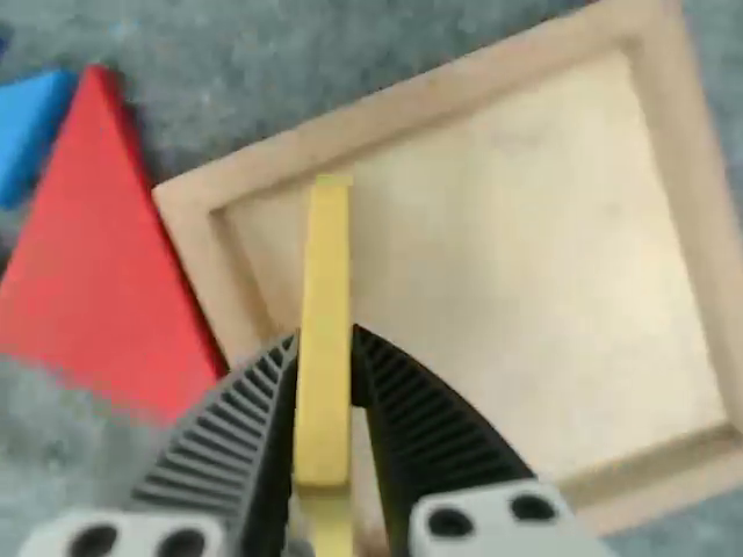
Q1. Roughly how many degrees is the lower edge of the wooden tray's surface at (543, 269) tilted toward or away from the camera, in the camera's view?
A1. Away by 7°.

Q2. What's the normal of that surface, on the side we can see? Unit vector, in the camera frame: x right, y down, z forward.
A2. x=0.04, y=0.13, z=-0.99

